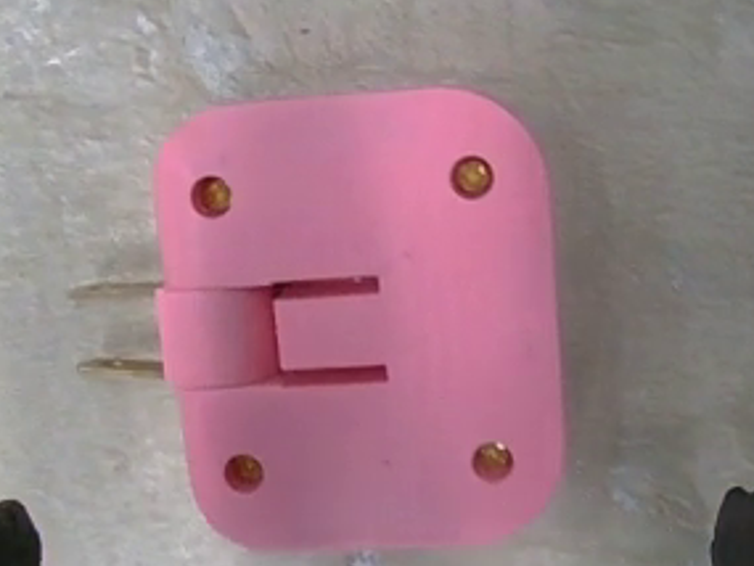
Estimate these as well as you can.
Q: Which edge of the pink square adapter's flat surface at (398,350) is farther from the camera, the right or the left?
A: left
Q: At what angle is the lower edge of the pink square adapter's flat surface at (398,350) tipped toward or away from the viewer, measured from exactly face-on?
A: away by 12°
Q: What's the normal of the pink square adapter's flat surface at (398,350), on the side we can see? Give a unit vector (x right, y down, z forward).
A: [-0.16, 0.16, -0.97]
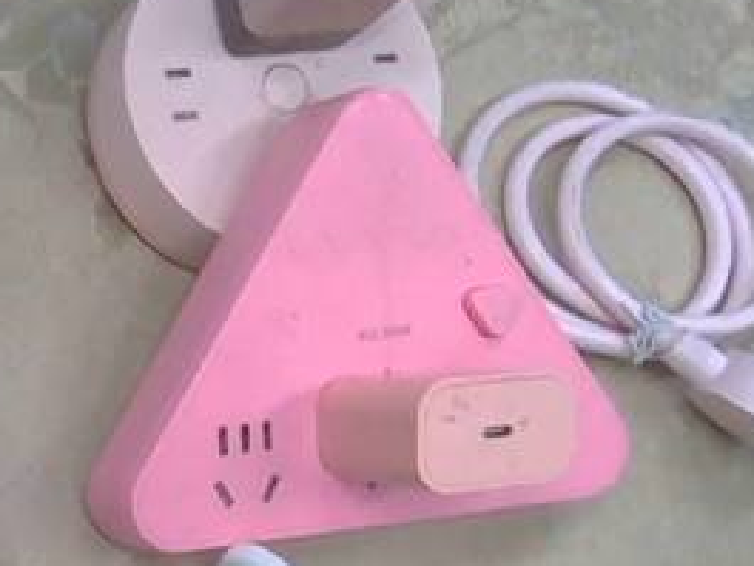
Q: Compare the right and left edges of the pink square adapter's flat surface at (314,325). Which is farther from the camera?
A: right
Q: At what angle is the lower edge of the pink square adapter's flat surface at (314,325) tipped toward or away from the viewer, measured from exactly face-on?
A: toward by 2°
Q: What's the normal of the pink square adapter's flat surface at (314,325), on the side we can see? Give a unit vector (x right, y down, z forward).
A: [0.55, -0.05, -0.83]
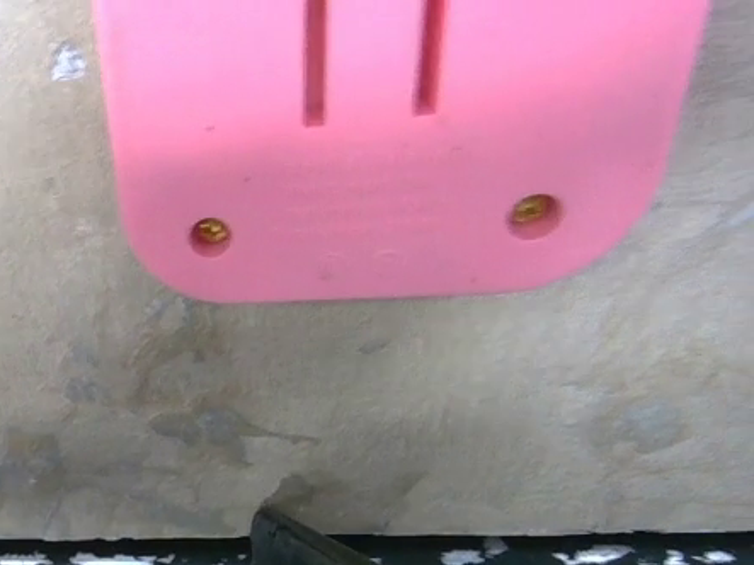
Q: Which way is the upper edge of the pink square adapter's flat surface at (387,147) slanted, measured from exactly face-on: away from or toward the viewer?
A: toward
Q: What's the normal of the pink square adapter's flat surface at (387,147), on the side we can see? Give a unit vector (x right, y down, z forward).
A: [0.10, 0.41, -0.90]
